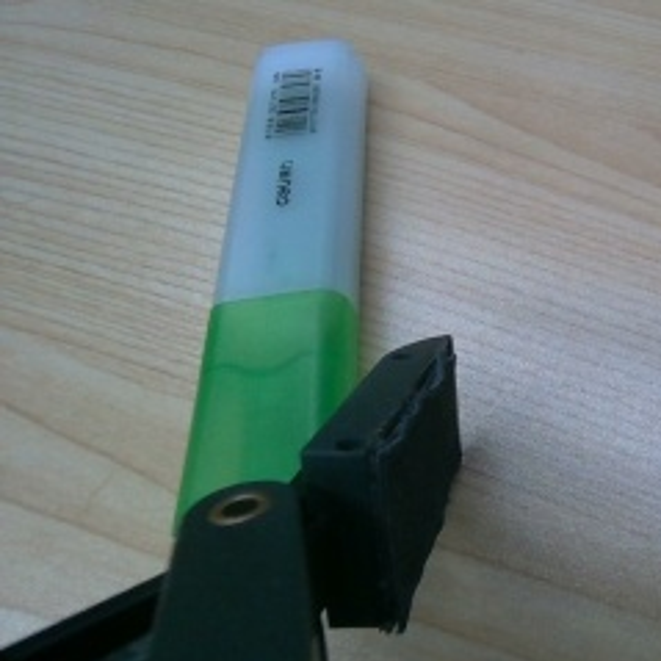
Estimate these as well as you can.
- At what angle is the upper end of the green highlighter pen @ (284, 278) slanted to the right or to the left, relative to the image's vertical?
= Right by 8°.
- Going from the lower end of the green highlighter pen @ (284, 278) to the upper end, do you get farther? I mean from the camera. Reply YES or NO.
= YES
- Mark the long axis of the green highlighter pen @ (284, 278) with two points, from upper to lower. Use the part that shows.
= (320, 34) and (249, 519)
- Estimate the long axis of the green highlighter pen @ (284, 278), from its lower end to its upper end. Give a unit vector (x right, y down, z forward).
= (0.07, -0.85, 0.52)
